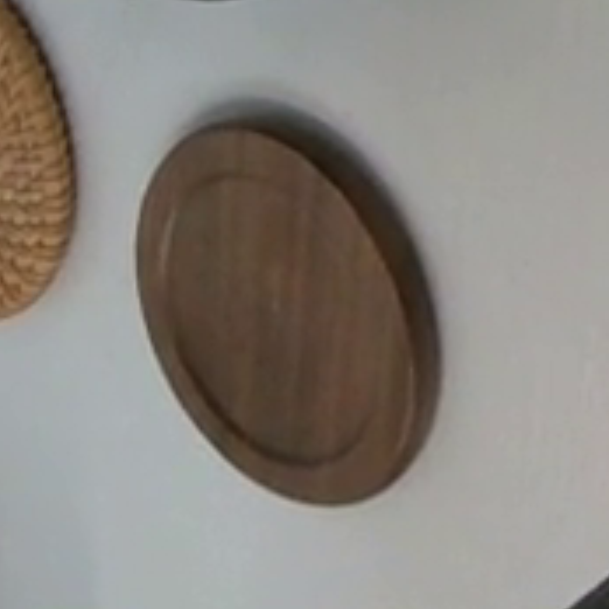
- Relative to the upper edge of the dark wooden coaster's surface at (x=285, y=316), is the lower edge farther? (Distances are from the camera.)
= yes
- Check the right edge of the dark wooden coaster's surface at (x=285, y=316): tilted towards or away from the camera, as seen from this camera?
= towards
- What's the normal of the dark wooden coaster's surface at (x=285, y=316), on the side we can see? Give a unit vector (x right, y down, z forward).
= [-0.75, 0.29, -0.59]
